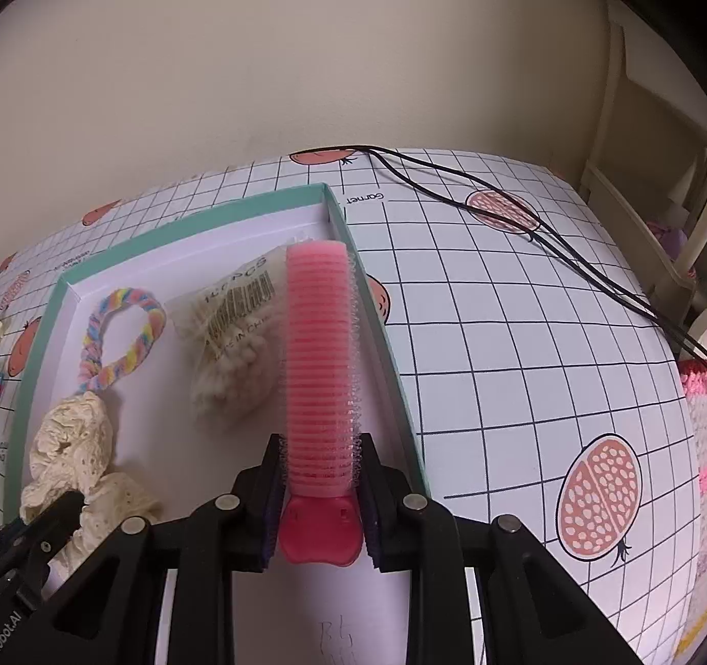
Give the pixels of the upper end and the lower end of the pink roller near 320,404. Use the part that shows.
318,241 and 322,566
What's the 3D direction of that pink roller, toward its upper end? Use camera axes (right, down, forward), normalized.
(-0.03, -0.98, 0.18)
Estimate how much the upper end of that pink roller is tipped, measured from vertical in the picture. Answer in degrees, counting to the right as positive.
-1
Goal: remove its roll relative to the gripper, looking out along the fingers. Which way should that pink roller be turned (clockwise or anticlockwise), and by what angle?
Turn it 1 degree clockwise
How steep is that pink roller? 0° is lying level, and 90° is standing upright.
23 degrees
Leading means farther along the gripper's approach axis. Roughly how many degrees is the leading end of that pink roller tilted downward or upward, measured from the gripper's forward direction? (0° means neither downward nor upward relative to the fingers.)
70 degrees up
